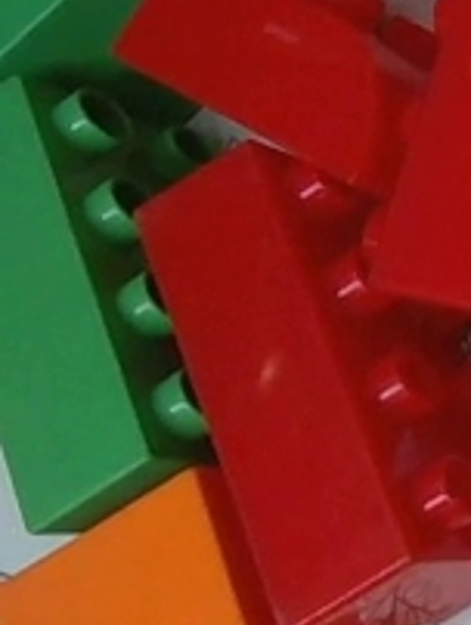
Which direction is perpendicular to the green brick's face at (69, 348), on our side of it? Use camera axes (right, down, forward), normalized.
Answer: (-0.68, -0.17, -0.71)
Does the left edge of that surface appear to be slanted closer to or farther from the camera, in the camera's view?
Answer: Farther from the camera.
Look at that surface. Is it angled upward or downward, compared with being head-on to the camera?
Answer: Upward.
